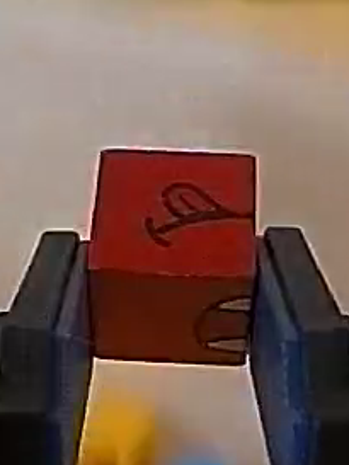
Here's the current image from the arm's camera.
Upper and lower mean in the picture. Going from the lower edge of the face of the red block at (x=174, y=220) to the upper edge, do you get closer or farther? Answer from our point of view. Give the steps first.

Normal (right, down, forward): x=0.05, y=-0.61, z=-0.79
Result: Farther

